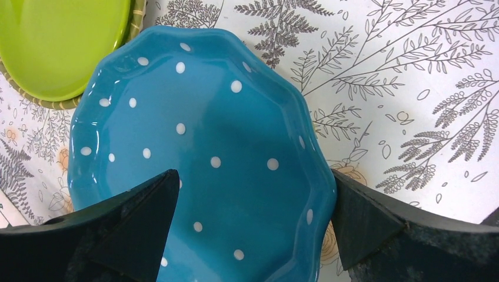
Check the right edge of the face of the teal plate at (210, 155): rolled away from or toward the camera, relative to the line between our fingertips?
toward the camera

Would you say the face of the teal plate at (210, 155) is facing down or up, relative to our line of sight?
down

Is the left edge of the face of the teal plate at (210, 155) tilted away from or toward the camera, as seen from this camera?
away from the camera

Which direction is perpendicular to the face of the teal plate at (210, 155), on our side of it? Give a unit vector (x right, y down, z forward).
[-0.32, 0.09, -0.94]

